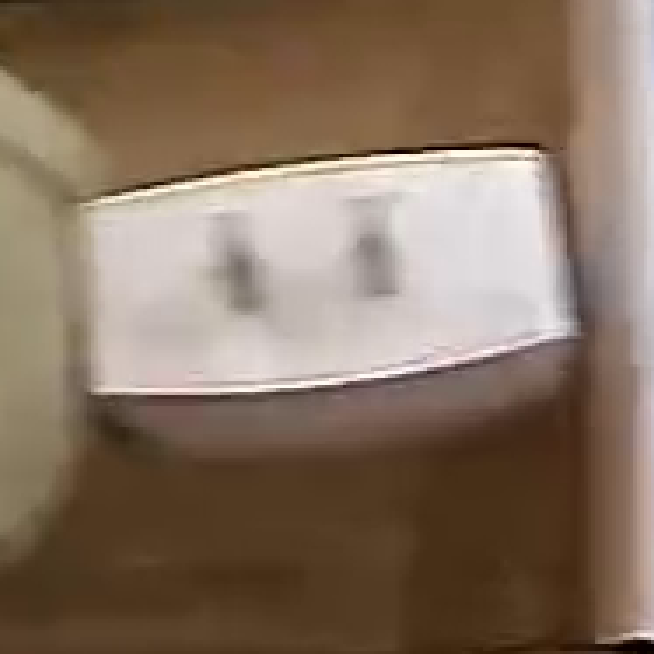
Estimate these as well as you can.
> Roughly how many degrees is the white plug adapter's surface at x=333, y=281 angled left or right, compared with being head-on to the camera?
left by 5°
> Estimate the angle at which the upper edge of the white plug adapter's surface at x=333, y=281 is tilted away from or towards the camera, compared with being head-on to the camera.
away by 10°
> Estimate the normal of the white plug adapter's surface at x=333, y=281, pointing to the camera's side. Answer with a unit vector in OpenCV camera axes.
x=-0.08, y=-0.14, z=-0.99
